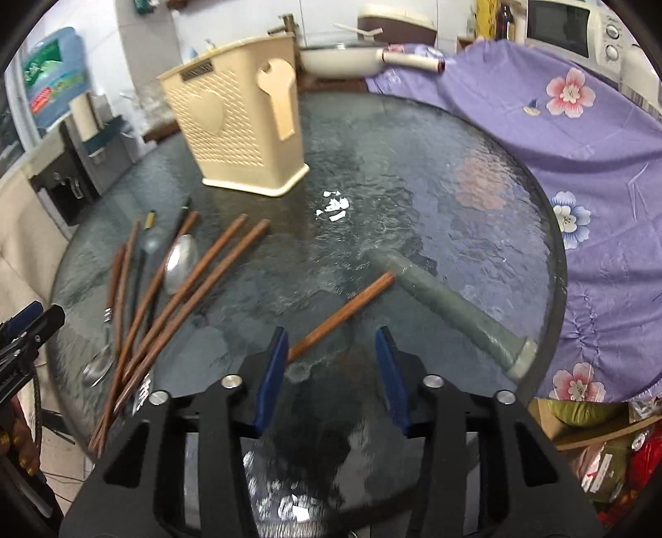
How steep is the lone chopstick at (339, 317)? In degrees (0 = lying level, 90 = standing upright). 1 degree
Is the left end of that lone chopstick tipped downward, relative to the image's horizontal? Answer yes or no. yes
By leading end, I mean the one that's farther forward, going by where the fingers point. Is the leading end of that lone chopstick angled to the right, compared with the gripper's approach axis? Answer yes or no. yes
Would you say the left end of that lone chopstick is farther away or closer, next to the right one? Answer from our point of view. closer
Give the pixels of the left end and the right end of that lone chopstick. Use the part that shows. (284, 358) and (393, 274)
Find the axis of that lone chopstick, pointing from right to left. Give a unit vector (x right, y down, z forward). (-0.77, 0.55, -0.32)
